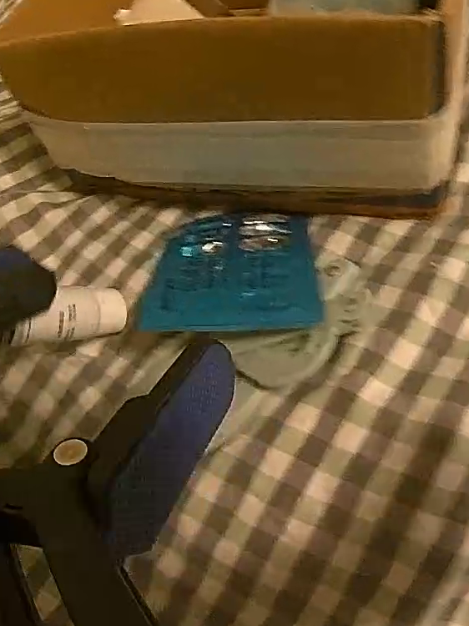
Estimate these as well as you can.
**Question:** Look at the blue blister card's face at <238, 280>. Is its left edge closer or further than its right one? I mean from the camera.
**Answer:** Further

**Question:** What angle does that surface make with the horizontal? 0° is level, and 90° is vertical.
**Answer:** 22 degrees

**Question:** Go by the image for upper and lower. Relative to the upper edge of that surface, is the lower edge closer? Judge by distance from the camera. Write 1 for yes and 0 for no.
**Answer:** 1

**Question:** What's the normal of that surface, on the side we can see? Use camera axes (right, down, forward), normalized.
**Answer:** (-0.17, -0.74, -0.66)

